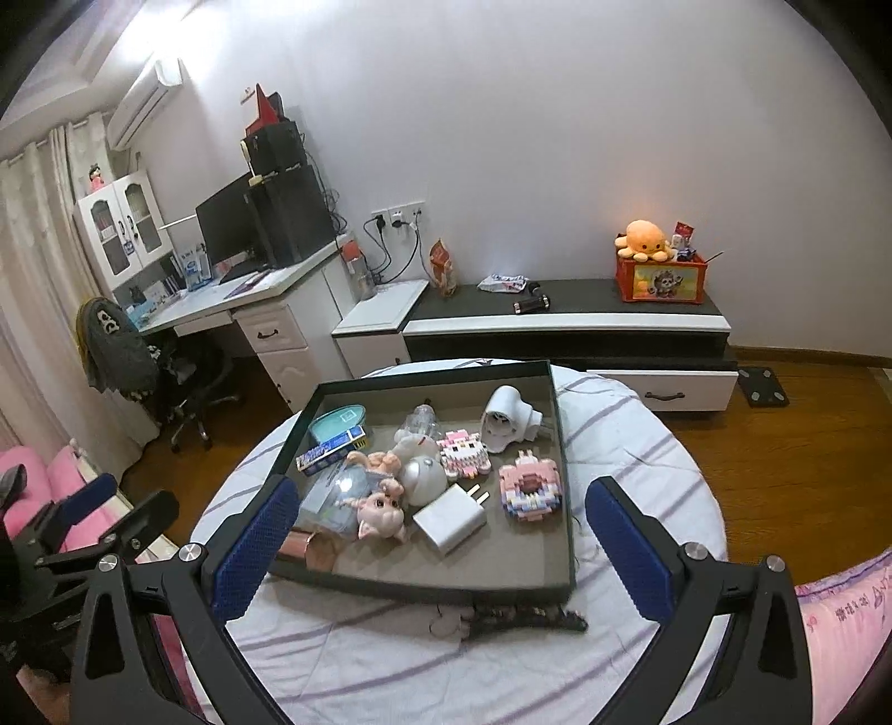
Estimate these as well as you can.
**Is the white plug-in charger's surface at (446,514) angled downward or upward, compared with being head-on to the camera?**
Up.

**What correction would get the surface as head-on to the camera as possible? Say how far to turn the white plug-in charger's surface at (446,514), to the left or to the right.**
Turn it 13 degrees right.

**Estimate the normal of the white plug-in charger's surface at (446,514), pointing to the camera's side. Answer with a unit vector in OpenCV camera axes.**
(-0.21, -0.78, -0.59)

